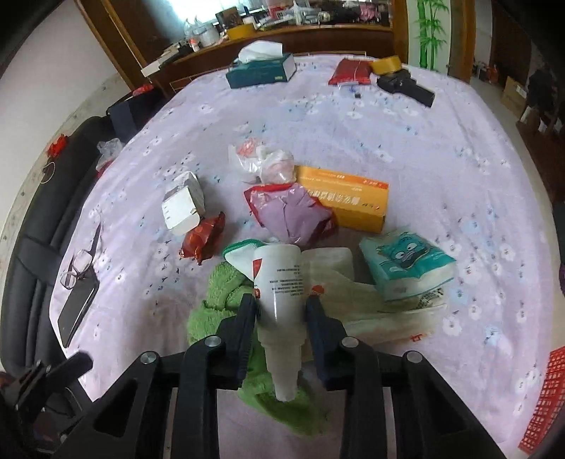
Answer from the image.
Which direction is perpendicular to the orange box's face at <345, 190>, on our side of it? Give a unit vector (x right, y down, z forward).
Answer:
x=-0.24, y=-0.53, z=-0.81
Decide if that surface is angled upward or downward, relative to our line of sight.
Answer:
Up
